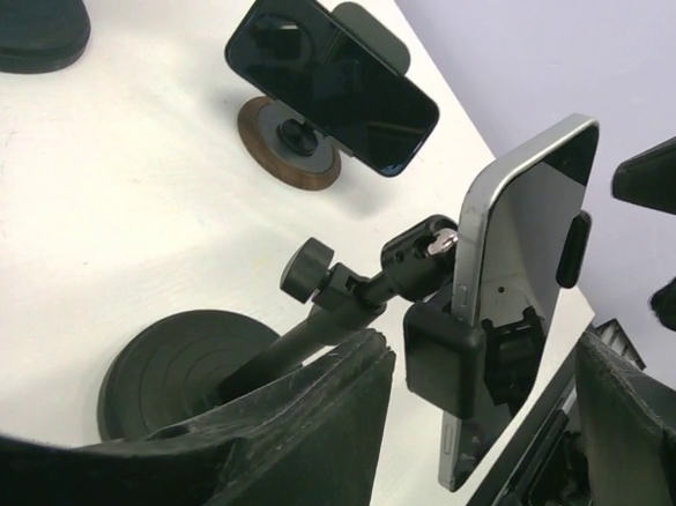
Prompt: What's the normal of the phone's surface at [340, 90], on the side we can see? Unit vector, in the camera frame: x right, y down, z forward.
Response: [0.11, 0.34, -0.93]

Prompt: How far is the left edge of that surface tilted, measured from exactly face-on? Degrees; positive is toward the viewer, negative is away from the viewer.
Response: 6

